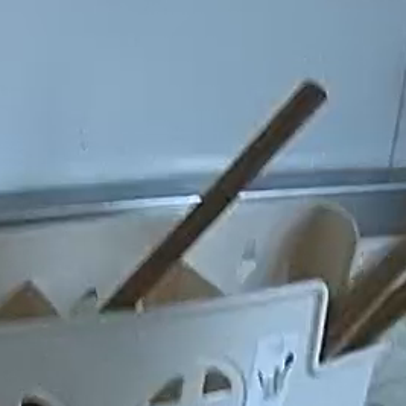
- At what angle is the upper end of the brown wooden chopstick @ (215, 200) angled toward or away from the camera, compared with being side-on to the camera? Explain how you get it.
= Ends: upper (320, 86); lower (111, 315)
Axis, lower to upper (right, down, forward): [0.63, -0.70, -0.35]
Result: 20 deg toward
